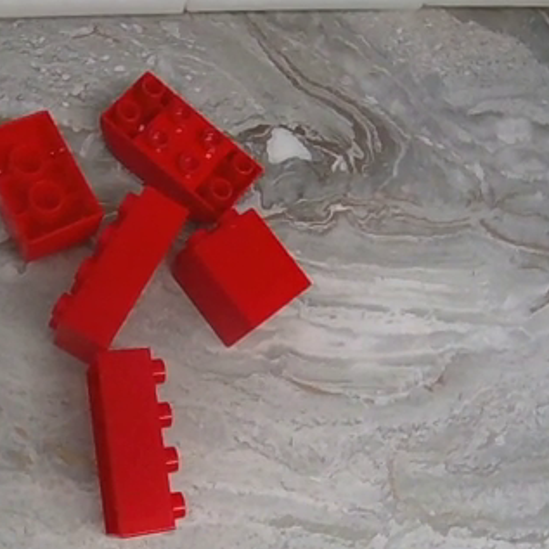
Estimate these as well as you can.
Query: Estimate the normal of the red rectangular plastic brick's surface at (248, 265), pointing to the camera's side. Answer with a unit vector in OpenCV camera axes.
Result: [0.35, -0.32, -0.88]
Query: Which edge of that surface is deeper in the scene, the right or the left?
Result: Right
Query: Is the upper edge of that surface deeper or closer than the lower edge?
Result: Deeper
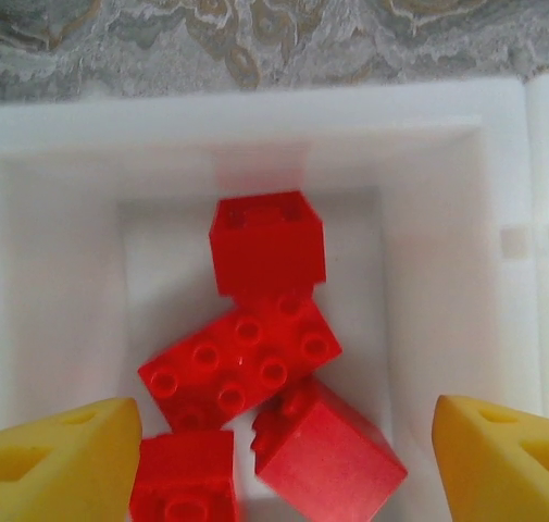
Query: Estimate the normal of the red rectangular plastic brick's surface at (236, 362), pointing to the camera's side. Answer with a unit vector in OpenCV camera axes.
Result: [0.00, -0.02, -1.00]
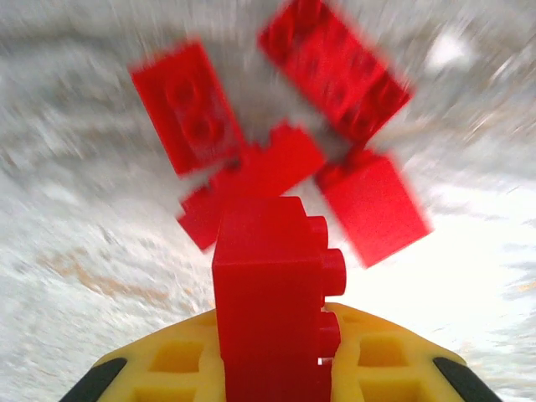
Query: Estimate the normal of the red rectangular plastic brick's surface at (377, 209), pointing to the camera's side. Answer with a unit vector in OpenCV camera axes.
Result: [-0.05, 0.20, -0.98]
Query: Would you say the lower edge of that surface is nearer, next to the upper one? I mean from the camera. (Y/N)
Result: N
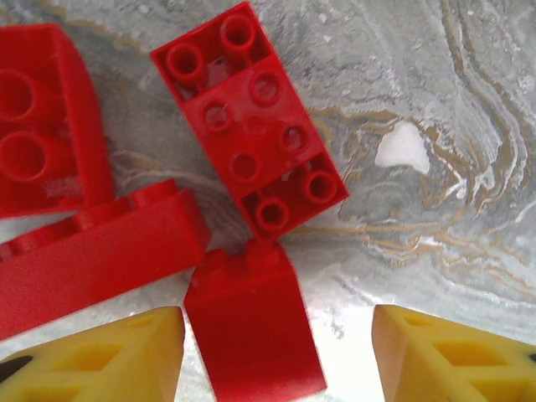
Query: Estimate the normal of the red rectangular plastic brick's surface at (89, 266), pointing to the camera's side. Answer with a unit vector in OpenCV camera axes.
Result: [0.10, 0.13, -0.99]
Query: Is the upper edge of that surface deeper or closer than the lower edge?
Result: Closer
